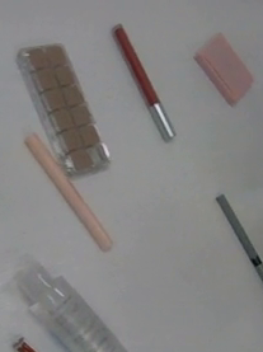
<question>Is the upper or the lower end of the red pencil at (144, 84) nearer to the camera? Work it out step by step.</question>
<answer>Ends: upper (116, 26); lower (171, 139)
Axis, lower to upper (right, down, forward): [-0.46, -0.88, 0.09]
Result: The lower end</answer>
